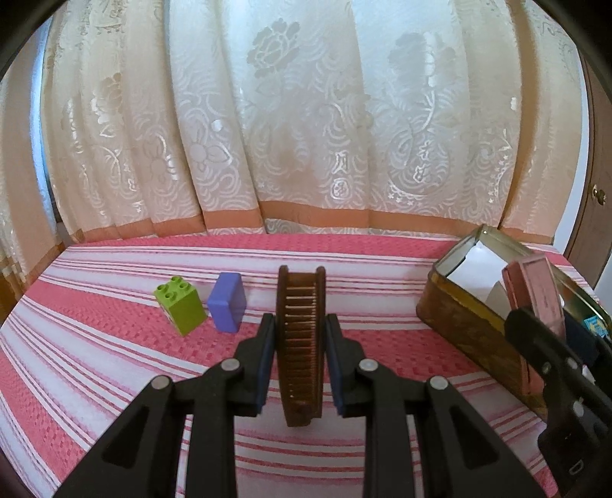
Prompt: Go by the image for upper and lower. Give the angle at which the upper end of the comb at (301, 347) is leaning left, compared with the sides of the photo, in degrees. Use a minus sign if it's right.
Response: -1

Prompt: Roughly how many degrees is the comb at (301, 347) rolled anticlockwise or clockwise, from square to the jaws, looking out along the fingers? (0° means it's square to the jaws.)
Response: 0°

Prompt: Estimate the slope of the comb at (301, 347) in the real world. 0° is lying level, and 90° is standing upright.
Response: 48°

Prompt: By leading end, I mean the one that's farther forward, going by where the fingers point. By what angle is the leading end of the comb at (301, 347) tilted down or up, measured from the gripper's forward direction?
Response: Up by 68°

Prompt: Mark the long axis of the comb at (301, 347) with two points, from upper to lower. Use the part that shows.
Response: (301, 265) and (300, 427)

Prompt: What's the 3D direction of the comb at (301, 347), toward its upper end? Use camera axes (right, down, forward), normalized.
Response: (0.01, -0.99, 0.17)

